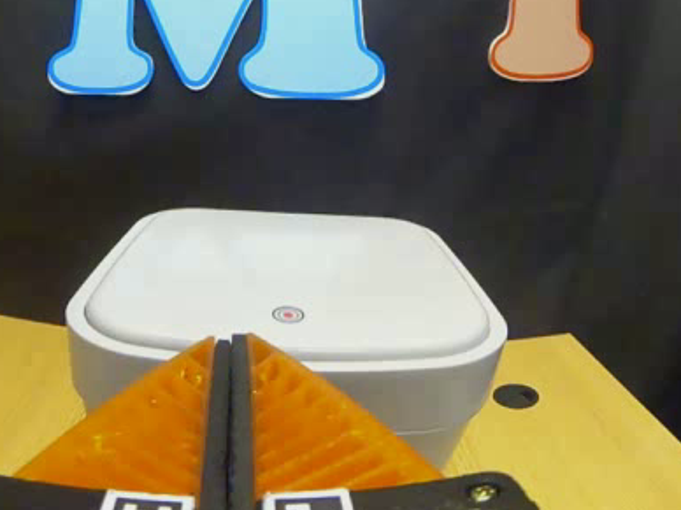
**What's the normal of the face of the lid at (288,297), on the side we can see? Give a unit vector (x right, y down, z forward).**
x=0.08, y=-0.89, z=-0.46

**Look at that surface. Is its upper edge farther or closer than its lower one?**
Farther.

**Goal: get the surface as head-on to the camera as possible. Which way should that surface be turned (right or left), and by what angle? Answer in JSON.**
{"turn": "left", "degrees": 5}

